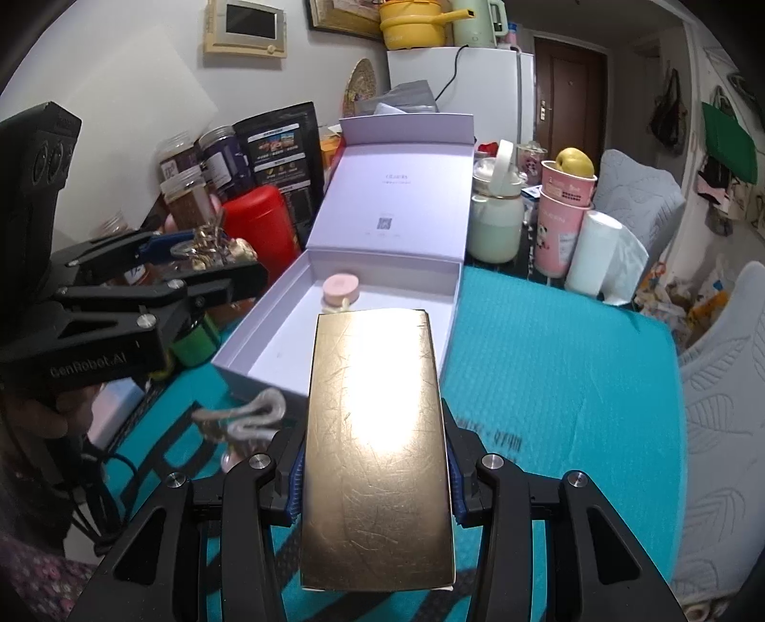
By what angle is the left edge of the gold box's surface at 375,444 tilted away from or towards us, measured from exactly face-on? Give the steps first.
Normal (right, down, forward): (-0.05, -0.60, -0.80)
Result: away by 4°
